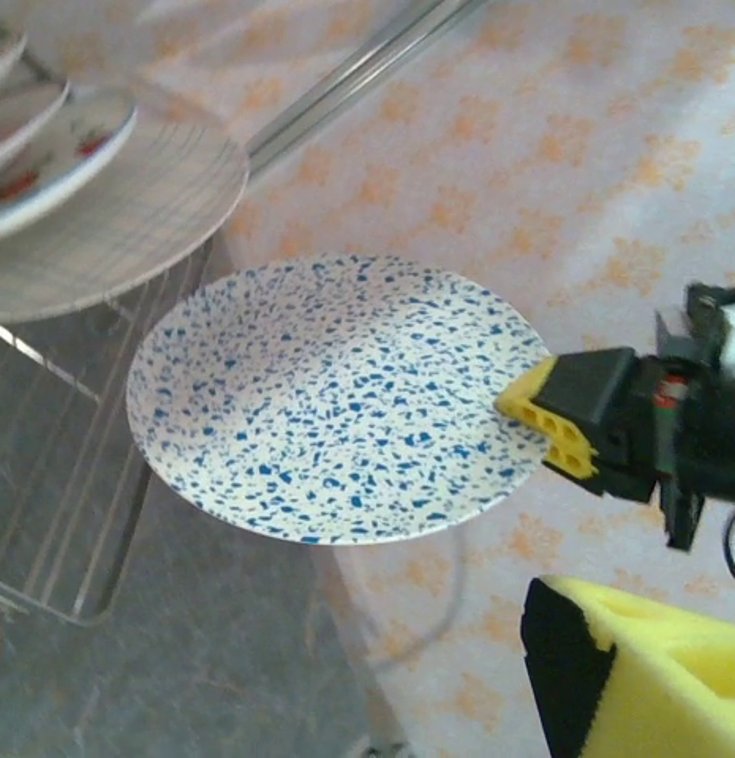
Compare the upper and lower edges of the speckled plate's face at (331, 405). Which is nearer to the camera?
lower
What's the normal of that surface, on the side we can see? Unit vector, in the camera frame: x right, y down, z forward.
x=0.02, y=-0.74, z=-0.67
